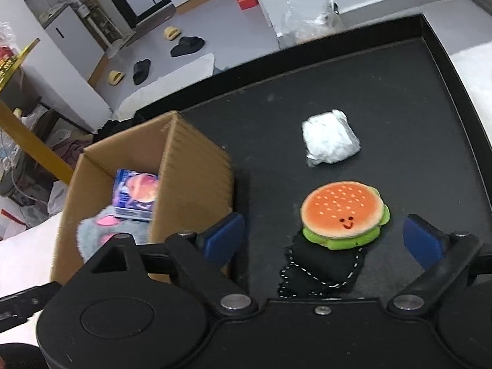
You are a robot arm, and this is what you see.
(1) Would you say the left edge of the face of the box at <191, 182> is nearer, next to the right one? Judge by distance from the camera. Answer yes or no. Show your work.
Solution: Normal (right, down, forward): x=0.81, y=-0.20, z=-0.55
Result: Yes.
